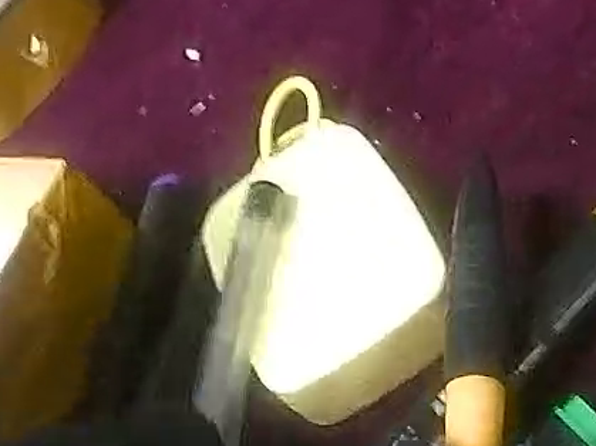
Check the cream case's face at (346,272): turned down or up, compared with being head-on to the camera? Up.
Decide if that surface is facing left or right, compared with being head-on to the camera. Left.
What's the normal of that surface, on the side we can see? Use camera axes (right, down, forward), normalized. x=-0.52, y=-0.52, z=-0.68
